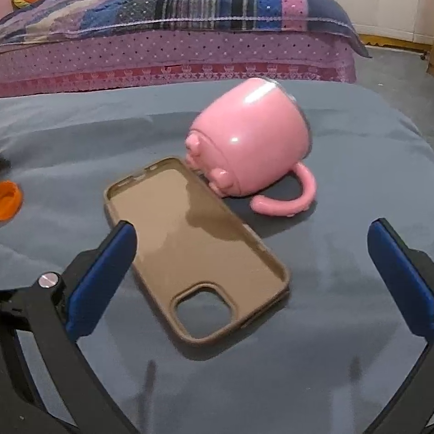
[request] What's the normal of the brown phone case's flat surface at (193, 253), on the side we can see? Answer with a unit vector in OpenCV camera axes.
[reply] (-0.11, -0.59, -0.80)
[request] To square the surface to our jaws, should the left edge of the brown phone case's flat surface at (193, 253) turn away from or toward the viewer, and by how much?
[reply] Turn it 2° toward the viewer
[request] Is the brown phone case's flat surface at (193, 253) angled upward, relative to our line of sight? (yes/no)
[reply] Yes
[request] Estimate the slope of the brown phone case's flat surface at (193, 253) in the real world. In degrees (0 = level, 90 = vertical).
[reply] 1°
